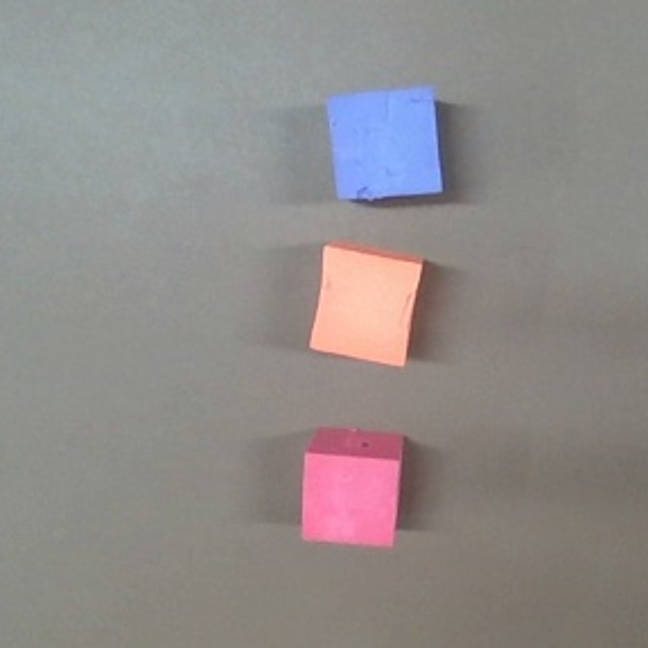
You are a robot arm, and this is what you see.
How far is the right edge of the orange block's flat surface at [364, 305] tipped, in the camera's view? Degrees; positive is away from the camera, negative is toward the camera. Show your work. Normal (right, down, forward): (-0.16, 0.14, -0.98)
Result: -6
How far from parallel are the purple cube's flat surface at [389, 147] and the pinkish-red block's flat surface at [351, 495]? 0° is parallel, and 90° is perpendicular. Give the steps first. Normal (right, down, forward): (-0.13, 0.14, -0.98)
Other normal: (-0.15, 0.13, -0.98)
Result: 2°
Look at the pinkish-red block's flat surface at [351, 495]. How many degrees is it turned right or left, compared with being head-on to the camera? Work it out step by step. Normal (right, down, forward): (-0.15, 0.13, -0.98)
Result: Left by 7°
